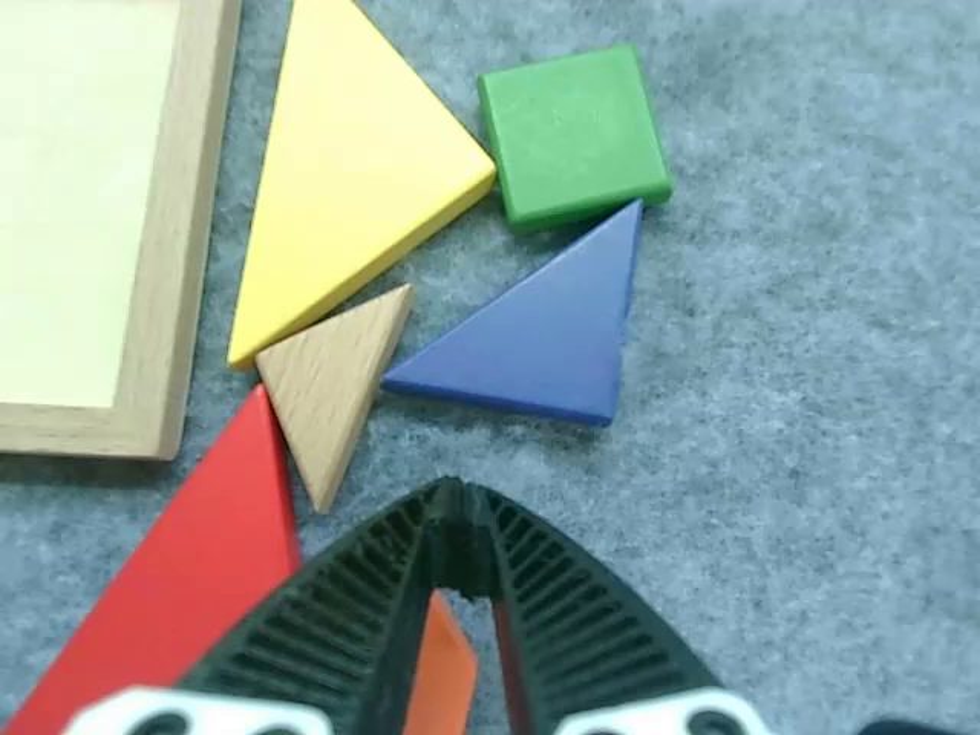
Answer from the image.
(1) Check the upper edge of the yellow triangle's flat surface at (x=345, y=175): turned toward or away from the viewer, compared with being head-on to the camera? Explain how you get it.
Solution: Normal (right, down, forward): (-0.01, -0.20, -0.98)
Result: away
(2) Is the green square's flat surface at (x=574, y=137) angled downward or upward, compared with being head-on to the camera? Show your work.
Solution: Normal (right, down, forward): (-0.03, -0.21, -0.98)
Result: up
